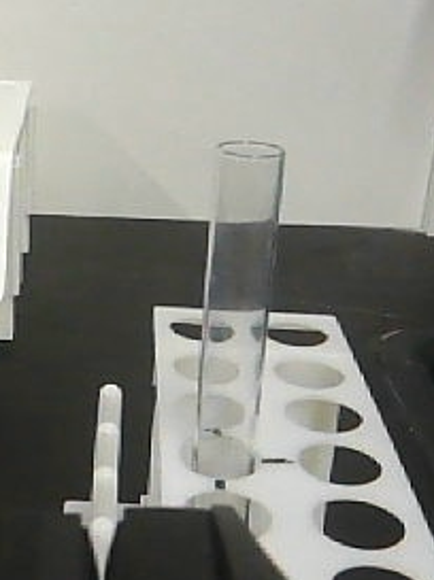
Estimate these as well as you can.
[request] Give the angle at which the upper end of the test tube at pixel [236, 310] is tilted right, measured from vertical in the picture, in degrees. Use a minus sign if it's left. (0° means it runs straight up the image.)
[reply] 5
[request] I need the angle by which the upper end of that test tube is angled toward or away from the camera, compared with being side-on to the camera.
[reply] Toward by 32 deg.
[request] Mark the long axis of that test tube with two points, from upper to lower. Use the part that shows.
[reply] [250, 140] and [222, 479]
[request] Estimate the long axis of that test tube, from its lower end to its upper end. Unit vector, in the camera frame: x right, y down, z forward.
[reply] (0.06, -0.86, -0.51)
